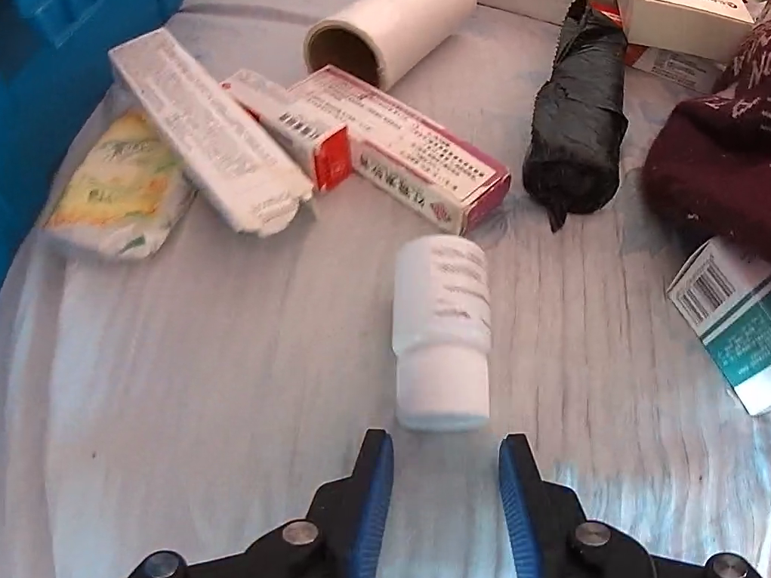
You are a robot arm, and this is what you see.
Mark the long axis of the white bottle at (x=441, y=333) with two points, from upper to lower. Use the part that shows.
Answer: (x=438, y=235) and (x=444, y=431)
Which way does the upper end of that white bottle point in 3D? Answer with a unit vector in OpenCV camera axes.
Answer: (0.02, -0.90, 0.43)
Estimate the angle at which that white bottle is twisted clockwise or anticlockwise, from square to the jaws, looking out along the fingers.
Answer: Anticlockwise by 2°.
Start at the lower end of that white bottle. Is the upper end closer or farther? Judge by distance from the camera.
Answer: Farther.
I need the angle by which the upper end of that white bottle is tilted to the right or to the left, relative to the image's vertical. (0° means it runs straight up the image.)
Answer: To the left by 2°.
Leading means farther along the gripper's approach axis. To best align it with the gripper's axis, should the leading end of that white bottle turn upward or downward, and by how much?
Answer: Turn it downward by 54°.
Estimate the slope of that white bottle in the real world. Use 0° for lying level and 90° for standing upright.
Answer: 6°.
